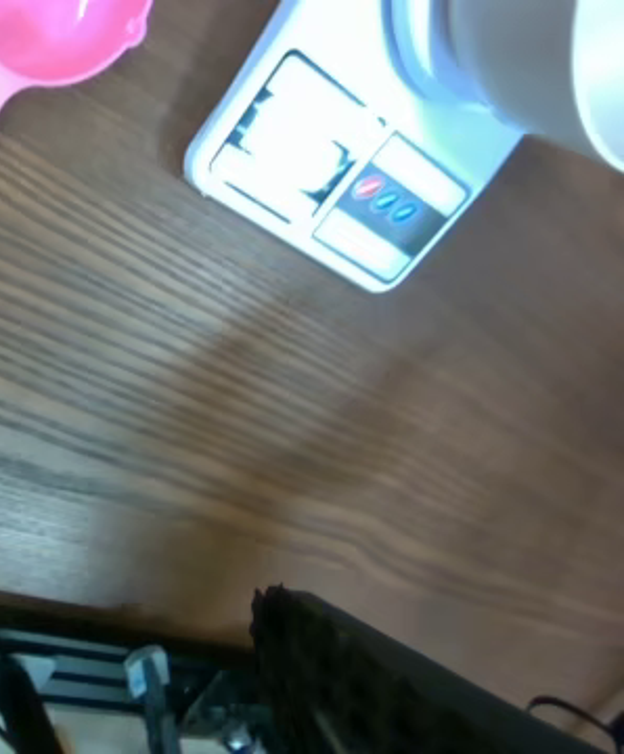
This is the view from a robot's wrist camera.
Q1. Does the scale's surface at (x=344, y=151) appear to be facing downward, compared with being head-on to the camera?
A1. yes

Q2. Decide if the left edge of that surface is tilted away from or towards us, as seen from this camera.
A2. towards us

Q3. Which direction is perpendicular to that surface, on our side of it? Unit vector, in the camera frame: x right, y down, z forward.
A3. (0.58, 0.54, -0.61)

